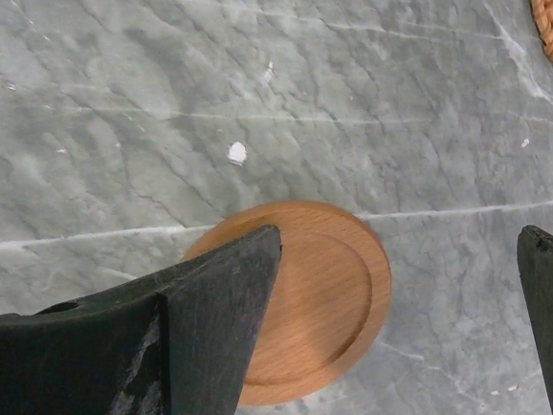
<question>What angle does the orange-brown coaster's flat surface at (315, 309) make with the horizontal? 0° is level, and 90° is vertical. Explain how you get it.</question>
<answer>Normal (right, down, forward): x=0.19, y=0.31, z=-0.93
Up: x=0.17, y=0.37, z=-0.92
Result: 4°.</answer>
